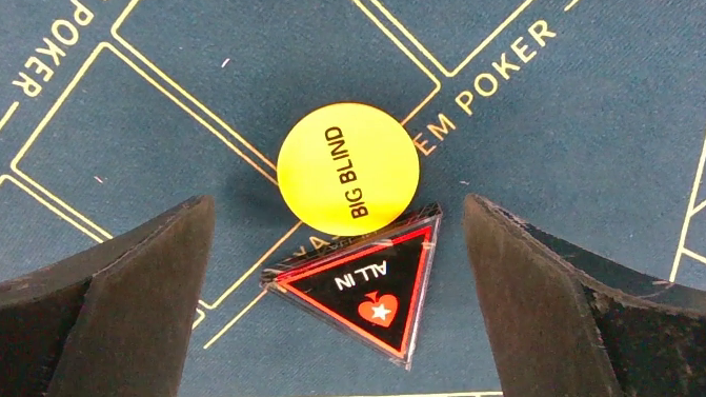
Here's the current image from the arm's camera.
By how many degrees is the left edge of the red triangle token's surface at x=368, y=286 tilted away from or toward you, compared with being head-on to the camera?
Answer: 3° toward me
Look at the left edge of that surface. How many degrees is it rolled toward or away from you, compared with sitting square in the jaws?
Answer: 1° away from me
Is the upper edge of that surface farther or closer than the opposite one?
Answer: closer
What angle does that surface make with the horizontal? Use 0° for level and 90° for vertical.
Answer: 2°
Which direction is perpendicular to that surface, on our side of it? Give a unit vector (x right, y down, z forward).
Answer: (0.02, 0.41, -0.91)
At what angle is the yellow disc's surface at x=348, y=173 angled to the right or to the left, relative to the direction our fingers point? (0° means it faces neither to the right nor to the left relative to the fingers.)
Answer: 1° to the right
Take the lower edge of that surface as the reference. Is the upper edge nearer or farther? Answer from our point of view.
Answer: nearer
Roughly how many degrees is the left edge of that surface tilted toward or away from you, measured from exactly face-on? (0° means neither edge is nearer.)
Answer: 2° toward me
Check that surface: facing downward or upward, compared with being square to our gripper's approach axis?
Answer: upward
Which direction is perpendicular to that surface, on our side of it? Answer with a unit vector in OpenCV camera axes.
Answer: (0.04, 0.41, -0.91)
